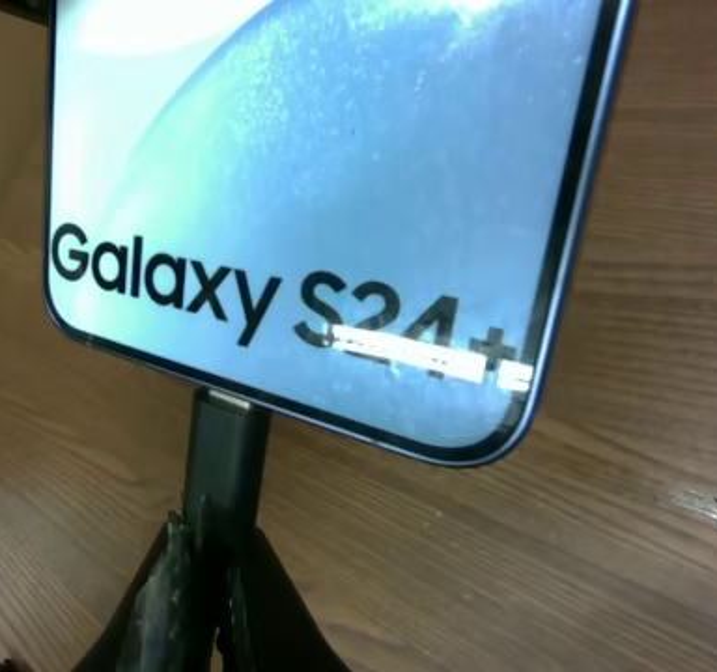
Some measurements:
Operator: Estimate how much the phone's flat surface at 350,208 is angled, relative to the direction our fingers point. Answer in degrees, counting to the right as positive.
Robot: -28
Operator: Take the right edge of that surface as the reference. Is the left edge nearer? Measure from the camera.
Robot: no
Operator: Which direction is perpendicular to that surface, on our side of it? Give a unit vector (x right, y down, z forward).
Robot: x=-0.26, y=0.11, z=-0.96
